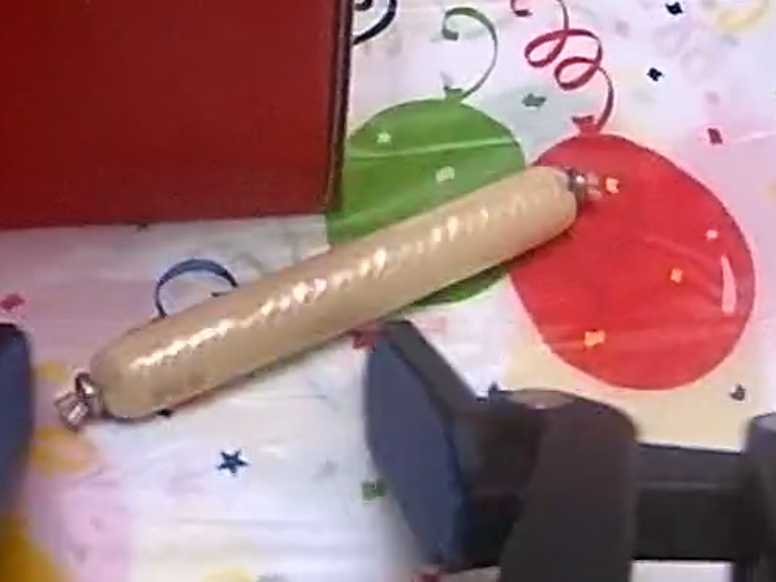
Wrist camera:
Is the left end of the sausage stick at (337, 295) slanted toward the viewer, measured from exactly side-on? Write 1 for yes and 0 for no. 1
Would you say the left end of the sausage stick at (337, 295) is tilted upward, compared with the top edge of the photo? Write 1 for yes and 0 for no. 0
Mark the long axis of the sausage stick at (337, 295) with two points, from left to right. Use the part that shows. (58, 408) and (610, 171)
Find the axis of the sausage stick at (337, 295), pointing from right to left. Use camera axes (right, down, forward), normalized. [-0.85, 0.37, -0.37]
